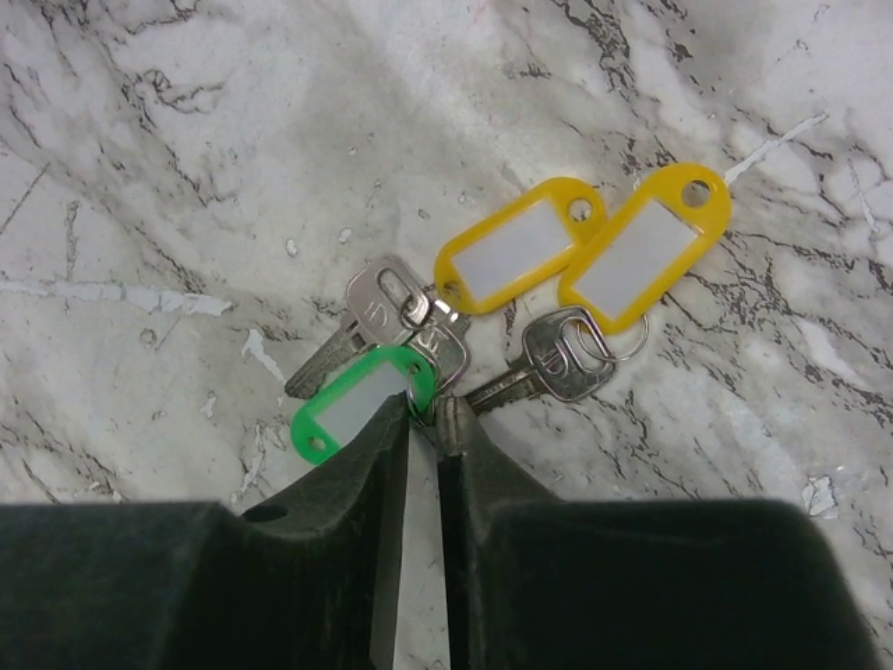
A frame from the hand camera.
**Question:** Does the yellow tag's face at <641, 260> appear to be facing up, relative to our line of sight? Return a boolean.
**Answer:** false

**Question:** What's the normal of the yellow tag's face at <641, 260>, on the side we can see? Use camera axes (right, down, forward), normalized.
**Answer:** (-0.32, 0.33, -0.89)

